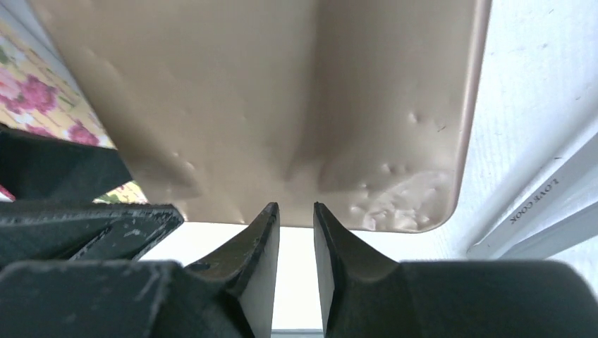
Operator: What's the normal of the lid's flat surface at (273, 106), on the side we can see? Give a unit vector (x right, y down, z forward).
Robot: (-0.25, 0.55, -0.80)
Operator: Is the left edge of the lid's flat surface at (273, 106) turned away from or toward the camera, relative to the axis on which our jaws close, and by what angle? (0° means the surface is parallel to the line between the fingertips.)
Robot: Away from the camera by 14 deg
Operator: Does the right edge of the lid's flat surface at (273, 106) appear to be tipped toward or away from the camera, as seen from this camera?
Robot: Toward the camera
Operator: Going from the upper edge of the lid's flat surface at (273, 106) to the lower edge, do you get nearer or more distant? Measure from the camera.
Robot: More distant
